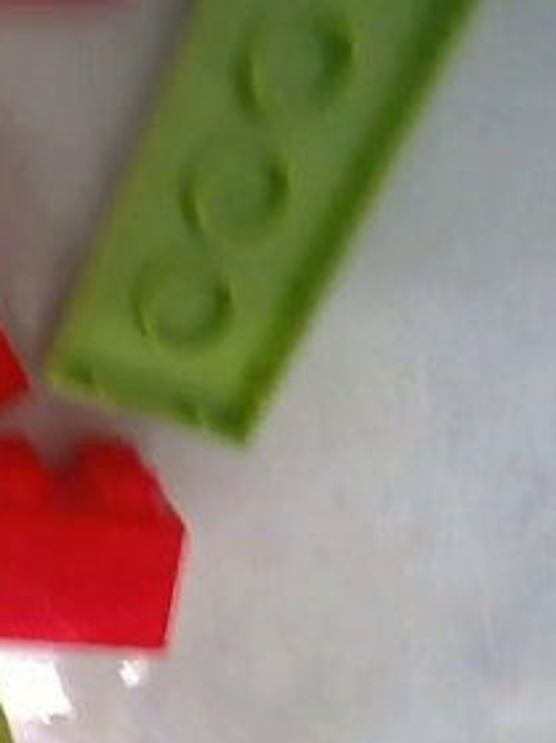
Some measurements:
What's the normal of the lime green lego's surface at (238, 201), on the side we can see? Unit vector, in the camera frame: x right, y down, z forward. [0.24, 0.18, -0.96]
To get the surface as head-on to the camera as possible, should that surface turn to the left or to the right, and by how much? turn it left by 12°
